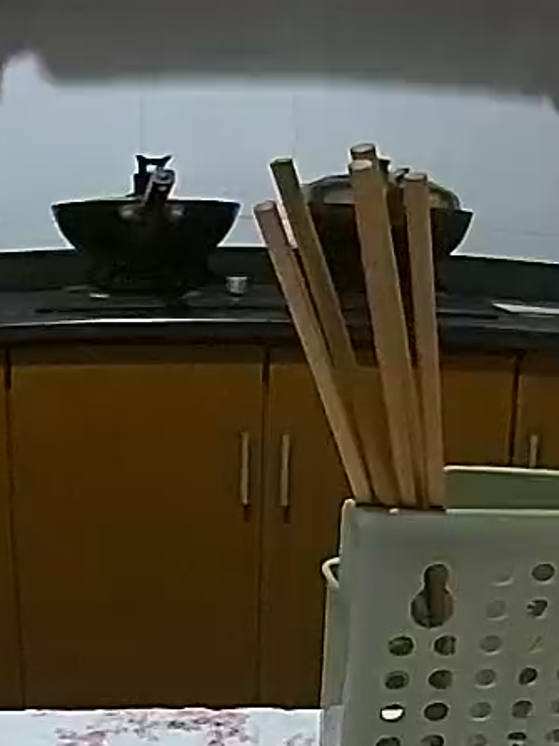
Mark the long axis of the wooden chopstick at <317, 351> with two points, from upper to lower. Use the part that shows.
<265, 202> and <365, 502>
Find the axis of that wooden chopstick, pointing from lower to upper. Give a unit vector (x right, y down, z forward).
x=-0.29, y=-0.83, z=-0.48
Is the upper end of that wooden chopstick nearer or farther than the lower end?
Nearer.
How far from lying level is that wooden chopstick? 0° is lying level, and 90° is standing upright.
60 deg.
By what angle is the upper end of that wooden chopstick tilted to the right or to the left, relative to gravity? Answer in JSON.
{"direction": "left", "degrees": 20}
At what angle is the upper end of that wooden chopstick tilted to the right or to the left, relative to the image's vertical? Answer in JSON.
{"direction": "left", "degrees": 19}
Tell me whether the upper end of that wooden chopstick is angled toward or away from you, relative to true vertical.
Toward.
